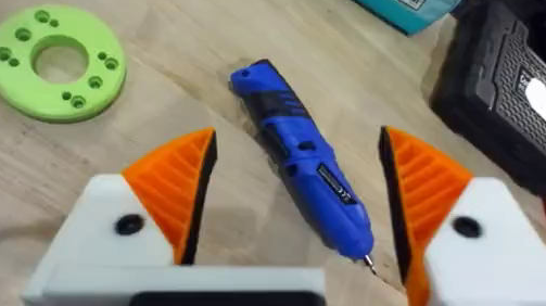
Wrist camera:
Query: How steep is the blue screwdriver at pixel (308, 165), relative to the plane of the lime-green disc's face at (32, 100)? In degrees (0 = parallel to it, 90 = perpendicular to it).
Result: 6 degrees
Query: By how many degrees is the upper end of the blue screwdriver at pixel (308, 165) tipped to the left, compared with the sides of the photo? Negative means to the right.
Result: 32
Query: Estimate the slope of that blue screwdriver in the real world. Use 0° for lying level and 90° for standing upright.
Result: 6 degrees
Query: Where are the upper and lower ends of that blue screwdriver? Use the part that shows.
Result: (245, 65) and (377, 273)
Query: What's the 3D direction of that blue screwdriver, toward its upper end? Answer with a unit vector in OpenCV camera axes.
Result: x=-0.53, y=-0.85, z=-0.01
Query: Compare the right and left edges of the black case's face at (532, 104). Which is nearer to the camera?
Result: left
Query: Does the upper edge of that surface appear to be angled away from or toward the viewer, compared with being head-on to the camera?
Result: away
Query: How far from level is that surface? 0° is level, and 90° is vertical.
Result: 1 degree
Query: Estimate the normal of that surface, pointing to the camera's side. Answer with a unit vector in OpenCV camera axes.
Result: x=0.41, y=-0.13, z=-0.90
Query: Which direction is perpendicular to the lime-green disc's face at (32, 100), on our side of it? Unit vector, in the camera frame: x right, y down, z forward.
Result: x=0.41, y=-0.13, z=-0.90
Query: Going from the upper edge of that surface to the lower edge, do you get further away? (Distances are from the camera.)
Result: no
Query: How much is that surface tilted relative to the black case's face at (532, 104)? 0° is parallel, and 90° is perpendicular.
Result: 0 degrees
